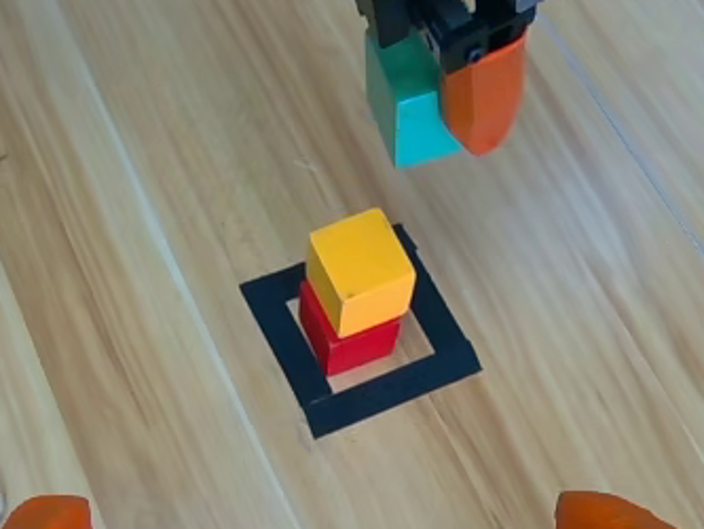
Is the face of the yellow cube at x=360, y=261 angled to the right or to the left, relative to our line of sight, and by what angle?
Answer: 3° to the right
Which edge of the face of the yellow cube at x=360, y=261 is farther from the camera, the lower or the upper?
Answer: the upper edge
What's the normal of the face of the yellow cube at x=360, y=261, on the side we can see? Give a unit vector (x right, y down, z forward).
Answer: x=0.04, y=-0.47, z=-0.88
